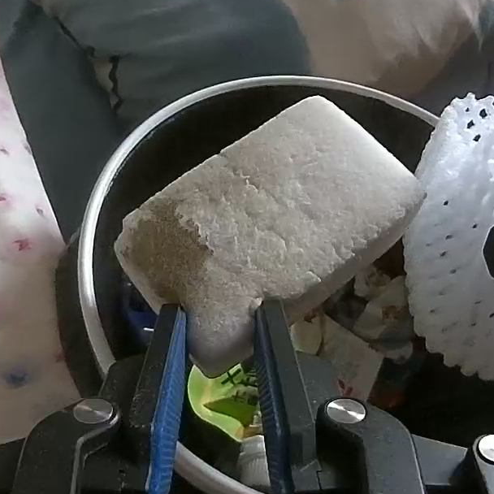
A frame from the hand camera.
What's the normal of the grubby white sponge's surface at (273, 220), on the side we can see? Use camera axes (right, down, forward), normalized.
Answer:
(0.02, -0.40, -0.92)
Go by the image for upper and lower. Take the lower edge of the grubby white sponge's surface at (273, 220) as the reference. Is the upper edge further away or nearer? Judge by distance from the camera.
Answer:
Further away
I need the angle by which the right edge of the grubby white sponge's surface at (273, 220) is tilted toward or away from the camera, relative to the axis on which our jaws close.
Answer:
3° toward
